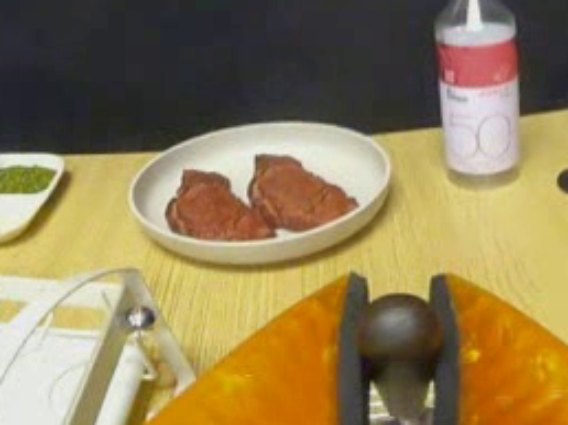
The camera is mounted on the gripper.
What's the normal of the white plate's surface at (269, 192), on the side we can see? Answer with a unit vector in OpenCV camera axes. x=-0.17, y=-0.83, z=-0.54
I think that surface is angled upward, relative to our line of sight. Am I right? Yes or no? yes
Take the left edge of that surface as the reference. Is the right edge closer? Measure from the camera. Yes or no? yes
